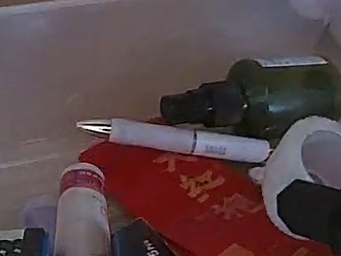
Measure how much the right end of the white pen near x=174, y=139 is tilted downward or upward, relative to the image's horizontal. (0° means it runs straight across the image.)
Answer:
Down by 9°
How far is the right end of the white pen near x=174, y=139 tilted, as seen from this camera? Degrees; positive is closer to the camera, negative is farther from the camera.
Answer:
-4
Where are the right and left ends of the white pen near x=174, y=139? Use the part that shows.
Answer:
x=271, y=154 and x=76, y=124
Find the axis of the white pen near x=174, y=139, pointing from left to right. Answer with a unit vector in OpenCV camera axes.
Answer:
(0.99, 0.15, 0.06)
